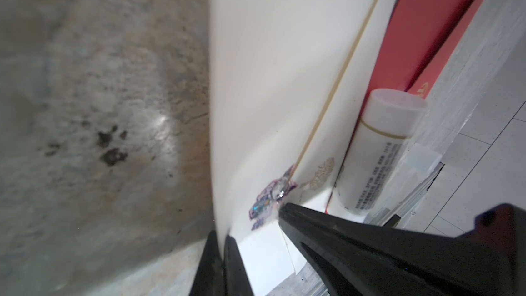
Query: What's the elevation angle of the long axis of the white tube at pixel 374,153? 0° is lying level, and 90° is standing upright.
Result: 0 deg
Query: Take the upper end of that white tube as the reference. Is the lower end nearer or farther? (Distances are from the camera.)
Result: farther
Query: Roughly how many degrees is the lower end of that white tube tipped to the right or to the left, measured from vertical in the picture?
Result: 25 deg left
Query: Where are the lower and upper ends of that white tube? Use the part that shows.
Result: 348,211 and 403,91
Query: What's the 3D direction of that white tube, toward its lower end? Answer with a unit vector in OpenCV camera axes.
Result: [-0.12, 0.79, 0.60]
